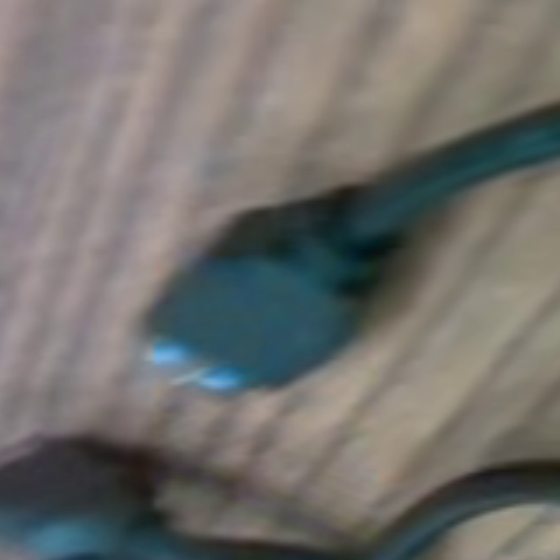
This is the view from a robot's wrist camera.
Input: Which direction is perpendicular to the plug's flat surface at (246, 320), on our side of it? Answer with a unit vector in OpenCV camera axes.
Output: [-0.60, 0.59, -0.53]
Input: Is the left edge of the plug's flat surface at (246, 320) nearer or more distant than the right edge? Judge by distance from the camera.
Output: More distant
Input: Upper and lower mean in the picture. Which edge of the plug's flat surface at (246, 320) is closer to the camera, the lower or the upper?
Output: The upper edge
